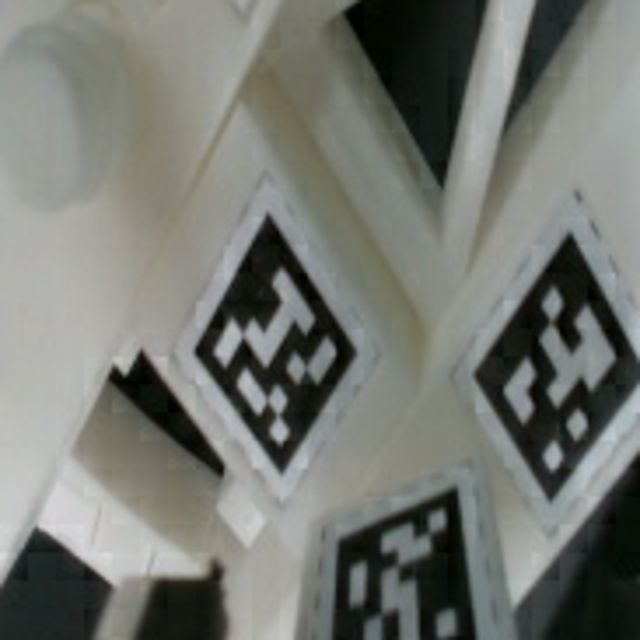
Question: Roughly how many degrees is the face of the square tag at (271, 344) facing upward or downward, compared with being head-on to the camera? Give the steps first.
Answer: Normal (right, down, forward): (-0.12, 0.40, -0.91)
Result: down by 26 degrees

